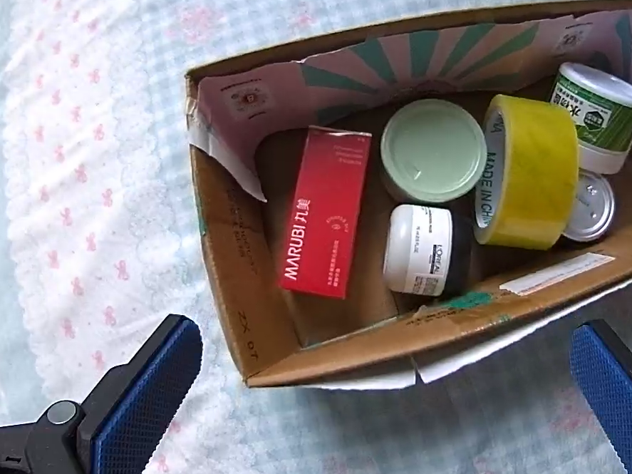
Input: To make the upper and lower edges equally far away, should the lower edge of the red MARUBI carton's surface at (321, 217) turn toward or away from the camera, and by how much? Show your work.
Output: Normal (right, down, forward): (-0.12, -0.13, -0.98)
Result: turn it away from the camera by 10°
